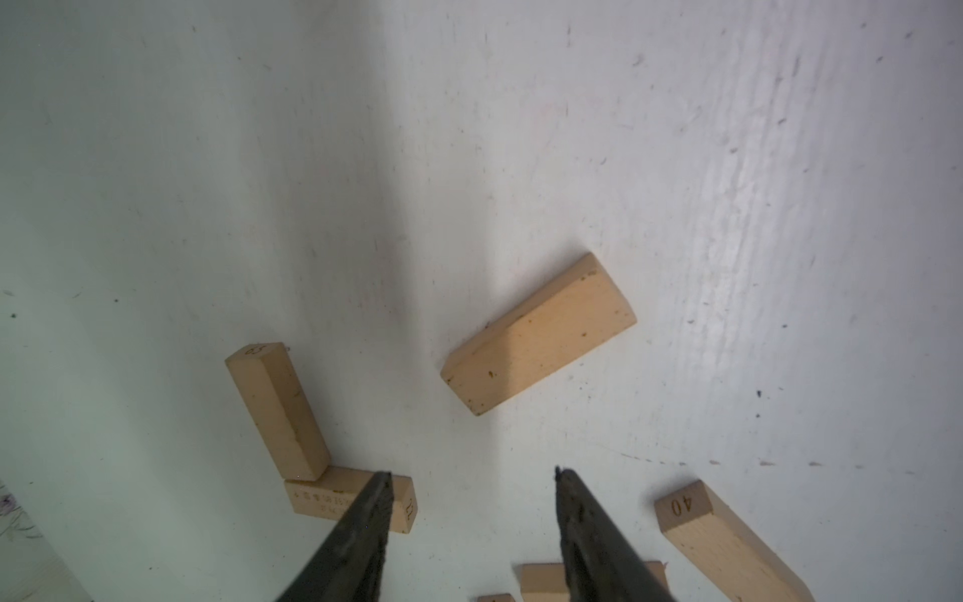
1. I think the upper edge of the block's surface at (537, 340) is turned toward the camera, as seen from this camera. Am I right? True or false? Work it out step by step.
Normal (right, down, forward): (-0.22, 0.39, -0.89)
Result: true
